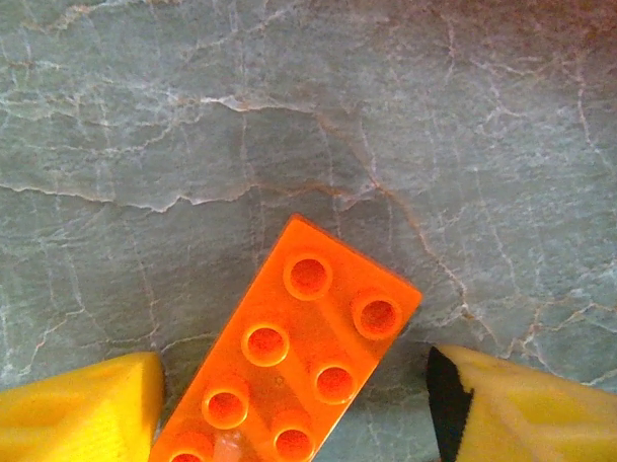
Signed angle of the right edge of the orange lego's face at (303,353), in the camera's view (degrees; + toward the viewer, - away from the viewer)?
-2
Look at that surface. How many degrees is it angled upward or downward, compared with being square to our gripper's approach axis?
20° upward
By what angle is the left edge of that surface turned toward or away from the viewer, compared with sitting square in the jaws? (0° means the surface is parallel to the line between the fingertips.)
2° toward the viewer
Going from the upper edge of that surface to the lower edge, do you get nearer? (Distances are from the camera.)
no
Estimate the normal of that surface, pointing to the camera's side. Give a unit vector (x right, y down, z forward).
x=0.05, y=0.13, z=-0.99
